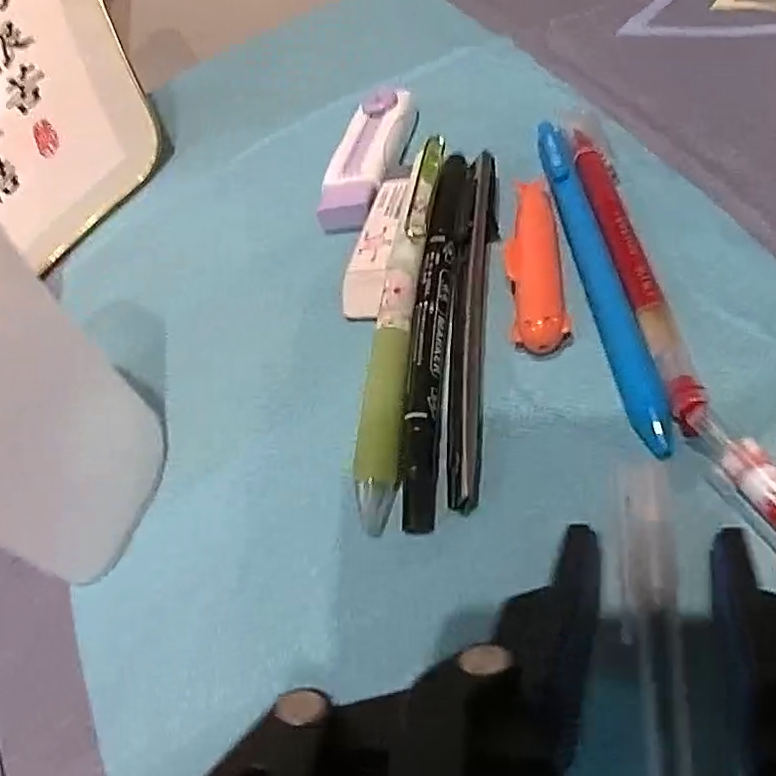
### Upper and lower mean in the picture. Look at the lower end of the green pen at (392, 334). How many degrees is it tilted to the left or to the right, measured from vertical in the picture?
9° left.

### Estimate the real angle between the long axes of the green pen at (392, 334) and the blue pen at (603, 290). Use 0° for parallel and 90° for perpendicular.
14°.

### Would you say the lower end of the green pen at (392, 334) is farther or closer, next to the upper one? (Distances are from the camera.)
Closer.

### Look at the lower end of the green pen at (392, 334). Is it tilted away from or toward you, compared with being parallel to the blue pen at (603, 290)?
Away.

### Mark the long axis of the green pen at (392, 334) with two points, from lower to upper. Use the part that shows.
(371, 535) and (433, 135)

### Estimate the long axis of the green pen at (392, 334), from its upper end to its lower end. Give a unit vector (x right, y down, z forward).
[-0.12, 0.89, -0.44]

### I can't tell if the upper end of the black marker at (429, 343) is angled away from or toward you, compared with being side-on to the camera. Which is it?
Away.

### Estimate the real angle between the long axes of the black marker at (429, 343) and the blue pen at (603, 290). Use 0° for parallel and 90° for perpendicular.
12°.

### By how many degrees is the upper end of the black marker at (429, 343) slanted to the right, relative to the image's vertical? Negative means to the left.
5

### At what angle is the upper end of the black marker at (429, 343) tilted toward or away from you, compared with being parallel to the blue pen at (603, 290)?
4° toward.

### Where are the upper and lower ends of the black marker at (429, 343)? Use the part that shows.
(455, 154) and (419, 533)

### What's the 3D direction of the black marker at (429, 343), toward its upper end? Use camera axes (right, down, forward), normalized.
[0.10, -0.86, 0.50]

